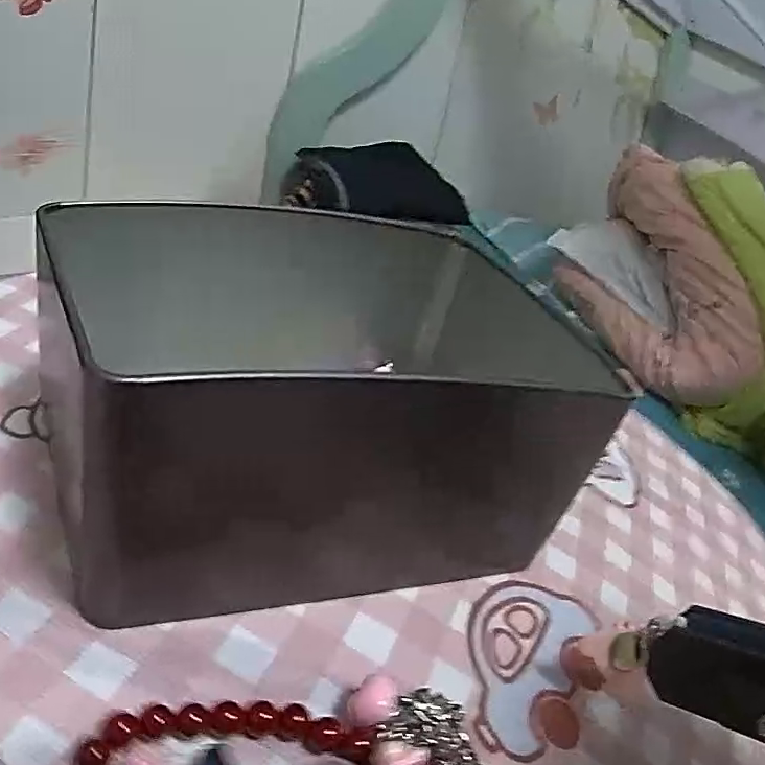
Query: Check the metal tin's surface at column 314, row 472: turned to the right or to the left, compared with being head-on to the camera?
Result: Right
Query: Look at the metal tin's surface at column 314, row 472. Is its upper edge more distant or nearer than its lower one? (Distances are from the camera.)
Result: Nearer
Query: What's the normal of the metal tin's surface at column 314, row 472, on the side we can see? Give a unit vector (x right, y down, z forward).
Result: [0.45, 0.57, -0.68]
